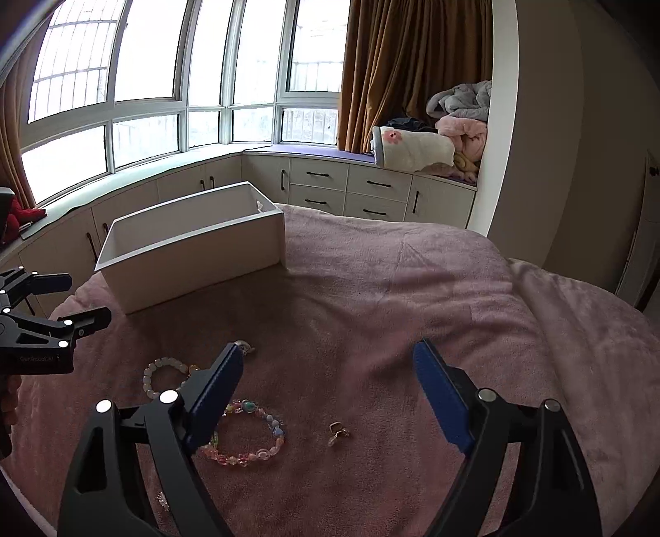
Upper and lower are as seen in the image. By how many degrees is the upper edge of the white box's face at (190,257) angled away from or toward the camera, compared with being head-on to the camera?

36 degrees toward

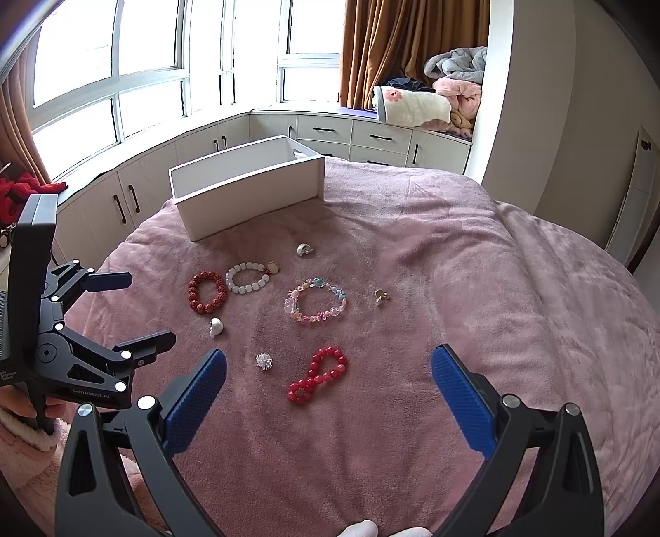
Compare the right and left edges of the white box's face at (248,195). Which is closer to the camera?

Left

